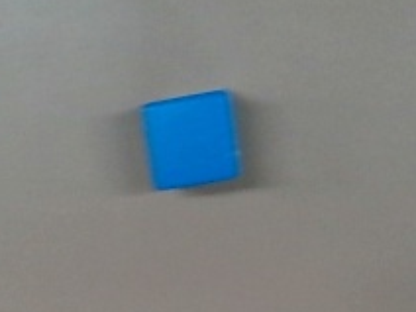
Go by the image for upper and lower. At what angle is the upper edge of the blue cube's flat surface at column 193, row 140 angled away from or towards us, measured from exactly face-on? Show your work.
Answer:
Normal (right, down, forward): (-0.08, 0.07, -0.99)
Result: 3 degrees towards us
